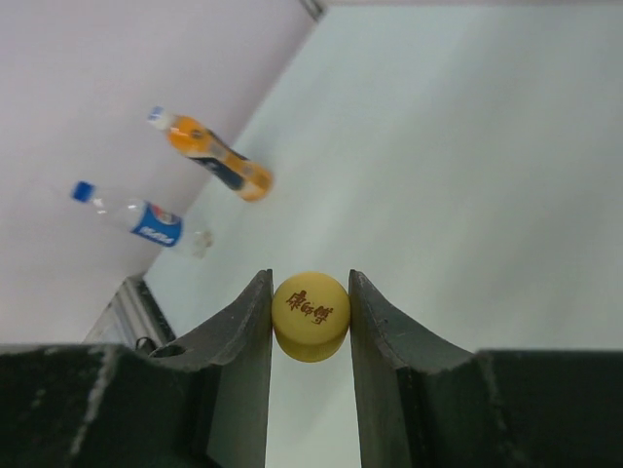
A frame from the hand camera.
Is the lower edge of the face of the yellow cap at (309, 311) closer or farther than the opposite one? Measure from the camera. closer
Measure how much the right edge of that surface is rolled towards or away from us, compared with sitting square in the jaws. away by 2 degrees
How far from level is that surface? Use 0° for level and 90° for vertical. 36 degrees
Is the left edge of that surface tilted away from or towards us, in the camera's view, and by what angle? 0 degrees
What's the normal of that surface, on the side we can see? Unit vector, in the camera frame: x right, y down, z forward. (0.01, -0.55, -0.84)
